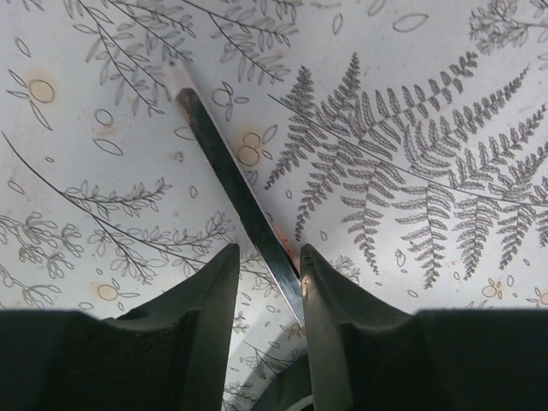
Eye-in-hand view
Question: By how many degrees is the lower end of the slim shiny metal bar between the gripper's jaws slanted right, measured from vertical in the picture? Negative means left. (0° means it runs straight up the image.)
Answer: 29

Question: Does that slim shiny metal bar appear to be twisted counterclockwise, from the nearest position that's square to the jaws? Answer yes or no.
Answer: Yes.

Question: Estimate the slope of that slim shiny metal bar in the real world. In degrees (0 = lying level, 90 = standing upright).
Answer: 1 degree.

